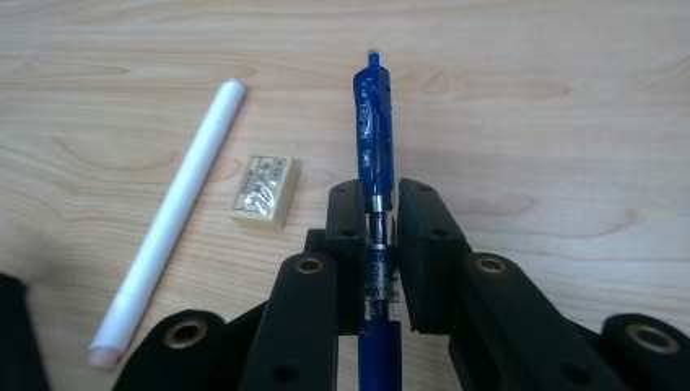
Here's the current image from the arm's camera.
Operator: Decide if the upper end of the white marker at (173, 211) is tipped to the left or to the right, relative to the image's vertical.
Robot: To the right
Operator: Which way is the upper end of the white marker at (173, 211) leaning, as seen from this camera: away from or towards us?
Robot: Away from us
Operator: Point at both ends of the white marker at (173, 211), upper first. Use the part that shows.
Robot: (235, 80) and (100, 367)
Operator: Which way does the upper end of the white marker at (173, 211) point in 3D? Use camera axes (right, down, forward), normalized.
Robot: (0.25, -0.89, 0.38)
